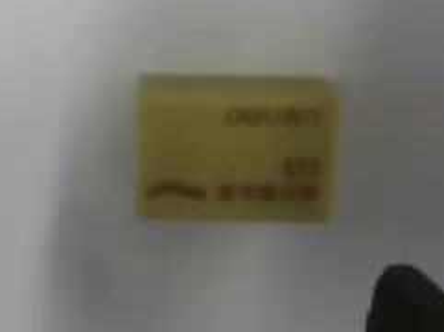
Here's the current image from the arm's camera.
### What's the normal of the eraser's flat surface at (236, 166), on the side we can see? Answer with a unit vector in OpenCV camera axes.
(0.05, 0.30, -0.95)

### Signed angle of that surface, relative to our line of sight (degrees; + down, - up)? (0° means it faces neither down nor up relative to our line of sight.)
18

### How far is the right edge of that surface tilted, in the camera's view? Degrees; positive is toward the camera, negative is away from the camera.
-4

